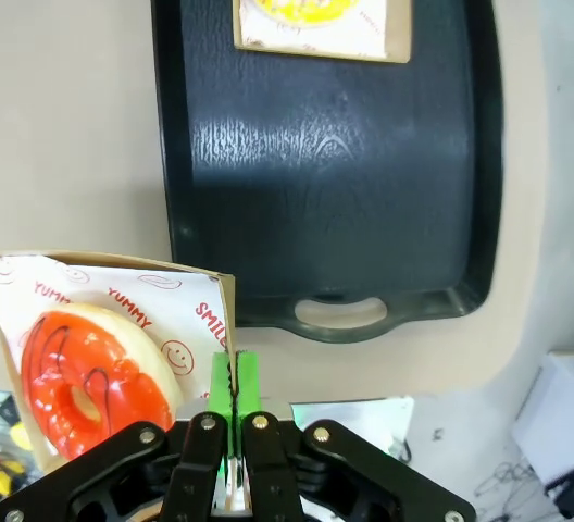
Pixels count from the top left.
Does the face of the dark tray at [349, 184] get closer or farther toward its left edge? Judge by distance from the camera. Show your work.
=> Normal (right, down, forward): x=0.08, y=0.32, z=-0.94
Result: closer
